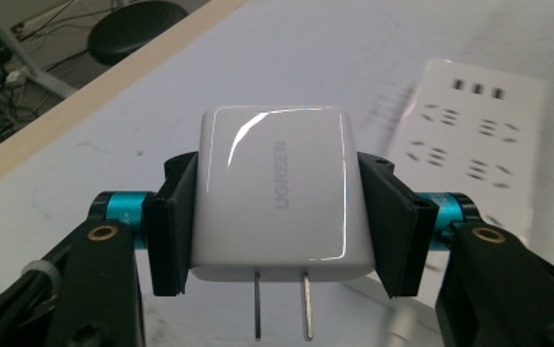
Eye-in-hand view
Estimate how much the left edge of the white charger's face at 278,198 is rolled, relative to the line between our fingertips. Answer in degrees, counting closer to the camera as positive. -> -3
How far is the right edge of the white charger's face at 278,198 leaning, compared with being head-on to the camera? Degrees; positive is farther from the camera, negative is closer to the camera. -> 3
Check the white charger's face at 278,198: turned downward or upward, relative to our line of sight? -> upward
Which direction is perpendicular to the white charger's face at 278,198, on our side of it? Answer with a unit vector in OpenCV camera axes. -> (0.04, -0.42, -0.91)
